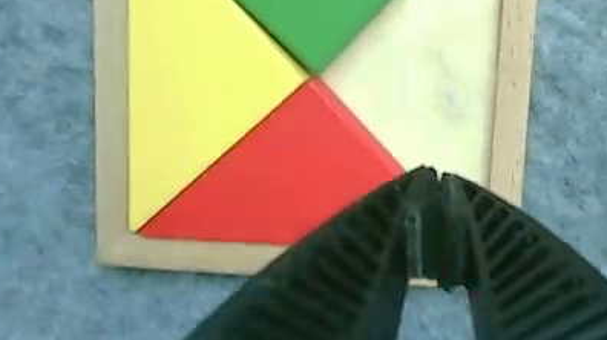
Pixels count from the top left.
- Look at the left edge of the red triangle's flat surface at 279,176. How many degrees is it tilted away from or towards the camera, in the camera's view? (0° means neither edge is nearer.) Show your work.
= Normal (right, down, forward): [-0.31, 0.18, -0.93]
Result: 20 deg away from the camera.
